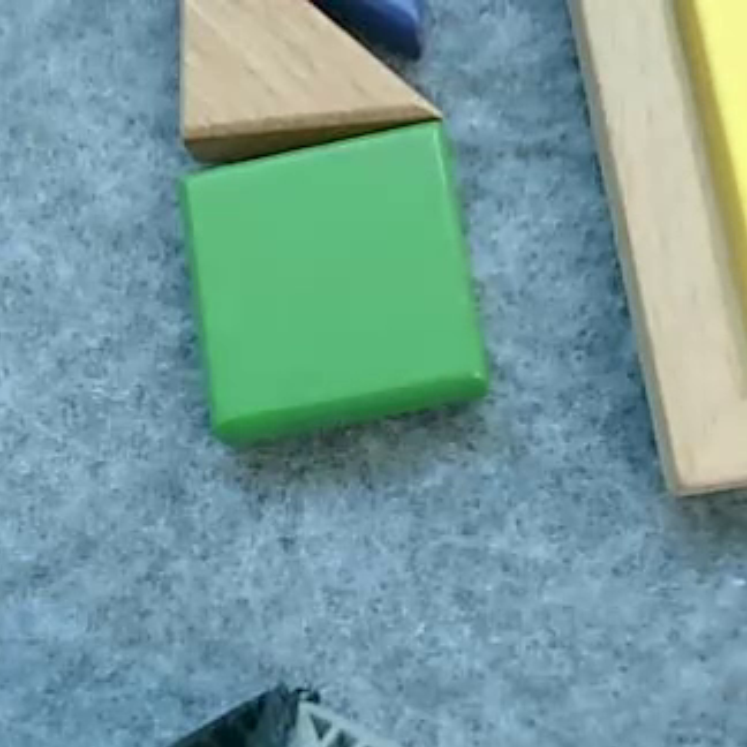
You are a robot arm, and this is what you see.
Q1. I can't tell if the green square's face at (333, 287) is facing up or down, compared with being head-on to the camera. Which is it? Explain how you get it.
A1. Normal (right, down, forward): (-0.11, -0.27, -0.96)
Result: Up

